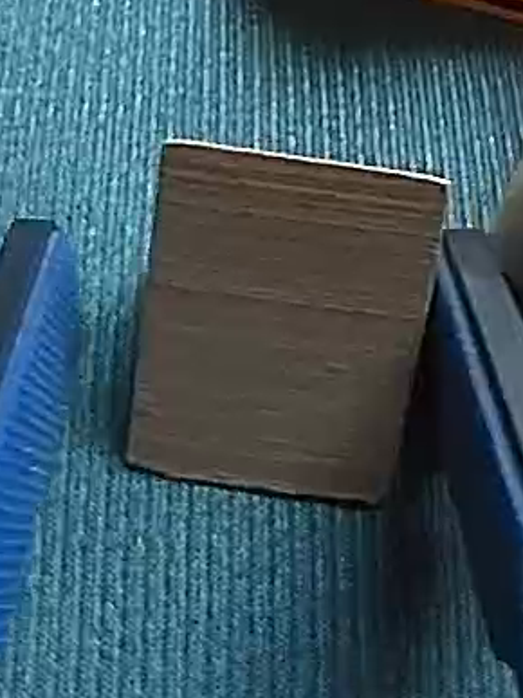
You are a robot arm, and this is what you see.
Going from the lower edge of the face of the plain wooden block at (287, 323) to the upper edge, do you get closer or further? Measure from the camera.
closer

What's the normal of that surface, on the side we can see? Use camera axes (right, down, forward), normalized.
(-0.06, 0.42, -0.91)

